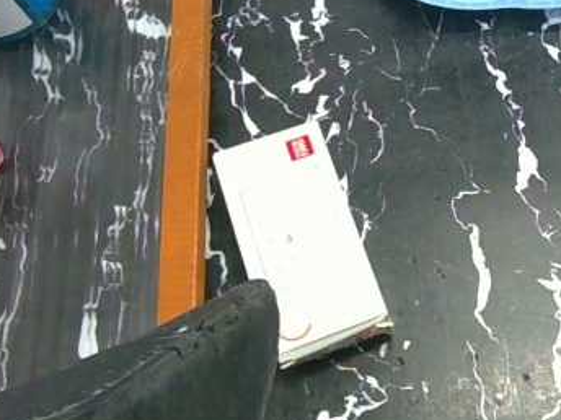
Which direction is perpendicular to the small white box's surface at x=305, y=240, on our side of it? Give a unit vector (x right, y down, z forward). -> x=-0.22, y=-0.39, z=-0.89
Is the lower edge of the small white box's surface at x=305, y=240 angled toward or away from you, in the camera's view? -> Toward me.
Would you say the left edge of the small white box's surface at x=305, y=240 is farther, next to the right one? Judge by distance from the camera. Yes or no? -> Yes.
